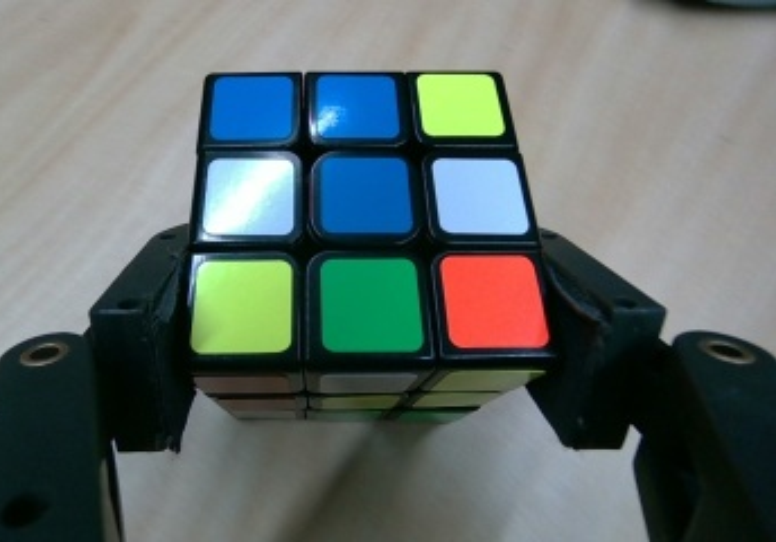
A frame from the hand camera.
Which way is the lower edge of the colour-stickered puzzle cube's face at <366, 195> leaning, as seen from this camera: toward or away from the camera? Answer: toward
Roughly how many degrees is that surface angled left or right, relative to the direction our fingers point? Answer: 0°
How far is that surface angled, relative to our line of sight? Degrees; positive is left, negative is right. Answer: -6
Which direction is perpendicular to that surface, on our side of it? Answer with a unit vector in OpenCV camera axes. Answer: [0.13, -0.40, -0.91]
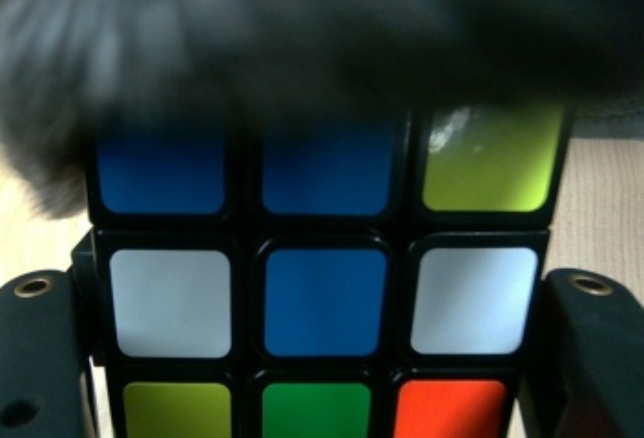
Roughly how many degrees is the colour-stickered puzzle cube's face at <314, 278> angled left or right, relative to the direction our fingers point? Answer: 2° left
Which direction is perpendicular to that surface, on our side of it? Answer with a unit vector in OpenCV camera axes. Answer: [0.12, 0.18, -0.98]
